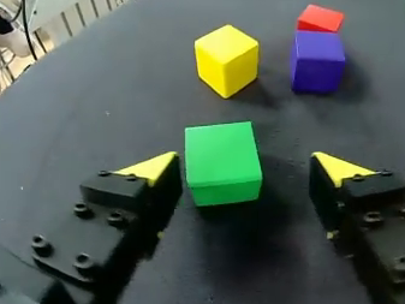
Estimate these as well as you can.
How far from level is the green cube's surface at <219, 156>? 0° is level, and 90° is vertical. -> 1°
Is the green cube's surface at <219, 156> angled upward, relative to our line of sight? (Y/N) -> Y
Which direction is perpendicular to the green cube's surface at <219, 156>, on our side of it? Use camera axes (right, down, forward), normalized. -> [-0.13, -0.47, -0.87]
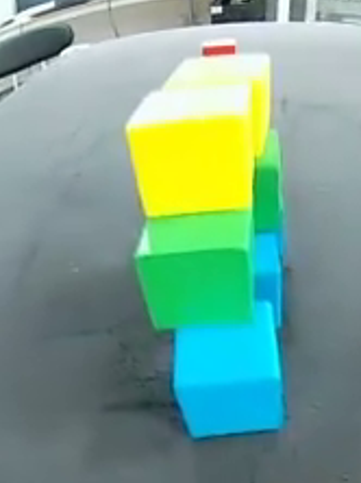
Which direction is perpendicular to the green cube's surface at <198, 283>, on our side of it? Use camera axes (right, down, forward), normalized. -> [-0.09, 0.57, -0.82]
